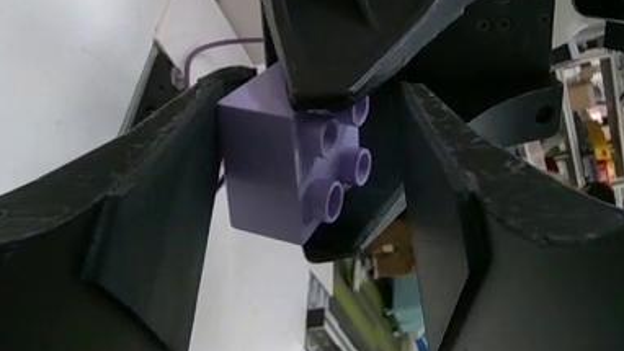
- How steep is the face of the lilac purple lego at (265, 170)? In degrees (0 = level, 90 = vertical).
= 74°
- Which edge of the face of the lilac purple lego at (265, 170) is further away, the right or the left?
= Left
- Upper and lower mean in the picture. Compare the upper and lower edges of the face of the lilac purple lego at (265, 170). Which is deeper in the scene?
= Lower
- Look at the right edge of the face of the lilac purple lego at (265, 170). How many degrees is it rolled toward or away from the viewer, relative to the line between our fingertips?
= 25° toward
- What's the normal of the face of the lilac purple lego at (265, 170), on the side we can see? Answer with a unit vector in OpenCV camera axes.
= (-0.45, 0.44, -0.77)
